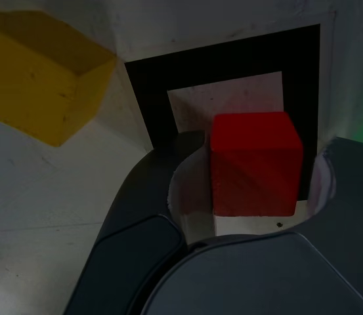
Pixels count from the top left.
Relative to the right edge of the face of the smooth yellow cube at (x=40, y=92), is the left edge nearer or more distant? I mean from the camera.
more distant
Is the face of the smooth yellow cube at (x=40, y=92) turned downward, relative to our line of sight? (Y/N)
Y
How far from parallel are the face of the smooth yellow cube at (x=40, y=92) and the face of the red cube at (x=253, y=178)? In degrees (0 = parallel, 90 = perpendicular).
6 degrees
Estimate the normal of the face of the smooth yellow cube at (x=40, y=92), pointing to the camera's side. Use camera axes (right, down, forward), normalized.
x=-0.11, y=0.51, z=-0.85
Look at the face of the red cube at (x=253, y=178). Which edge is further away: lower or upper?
lower
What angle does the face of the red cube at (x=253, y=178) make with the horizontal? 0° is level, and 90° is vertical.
7 degrees
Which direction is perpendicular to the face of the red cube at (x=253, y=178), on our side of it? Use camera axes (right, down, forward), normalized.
x=-0.15, y=0.42, z=-0.89
